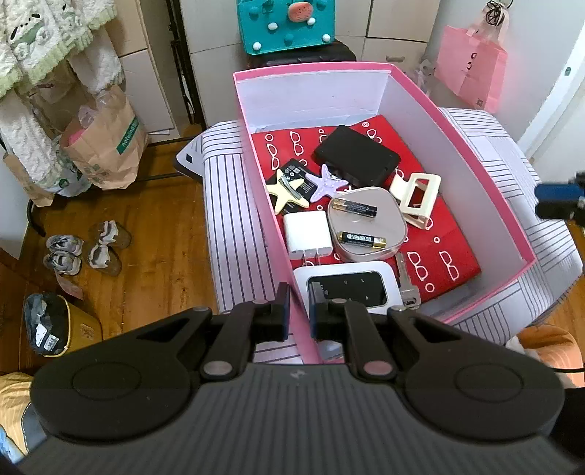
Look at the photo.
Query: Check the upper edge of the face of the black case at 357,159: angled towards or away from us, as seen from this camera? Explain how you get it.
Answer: Normal (right, down, forward): (-0.13, -0.38, -0.92)
Result: away from us
